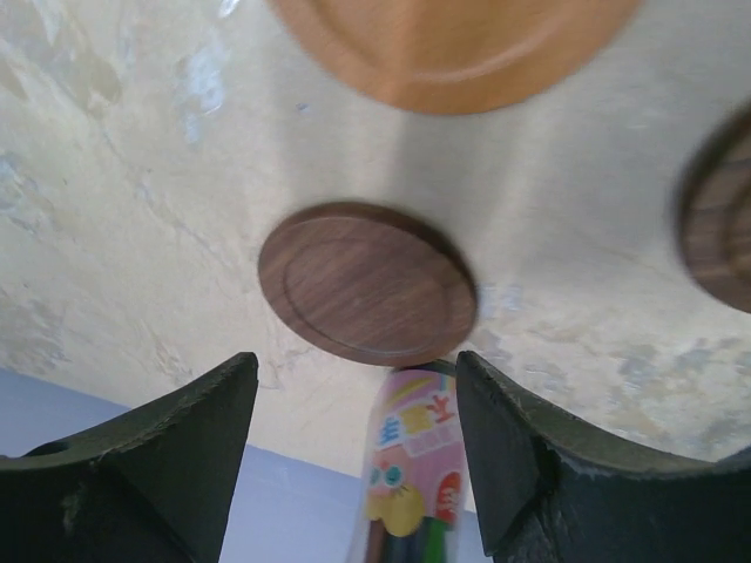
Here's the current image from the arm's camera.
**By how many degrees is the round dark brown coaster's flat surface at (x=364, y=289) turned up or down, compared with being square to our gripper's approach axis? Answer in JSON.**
{"direction": "up", "degrees": 1}

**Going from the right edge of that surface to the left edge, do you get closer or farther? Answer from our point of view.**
farther

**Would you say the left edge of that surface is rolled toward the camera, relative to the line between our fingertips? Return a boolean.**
false

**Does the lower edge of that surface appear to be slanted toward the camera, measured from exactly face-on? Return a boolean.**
false

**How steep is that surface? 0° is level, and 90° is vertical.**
1 degree

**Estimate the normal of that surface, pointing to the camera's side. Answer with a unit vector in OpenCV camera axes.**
[-0.22, 0.70, -0.67]

